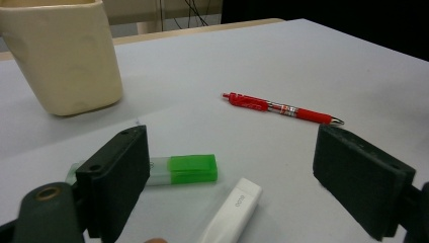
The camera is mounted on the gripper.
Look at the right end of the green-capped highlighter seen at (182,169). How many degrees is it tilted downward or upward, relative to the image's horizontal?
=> up by 4 deg
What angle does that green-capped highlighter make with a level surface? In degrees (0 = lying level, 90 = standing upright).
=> 2 deg
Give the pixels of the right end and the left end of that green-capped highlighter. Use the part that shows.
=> (216,167) and (147,172)
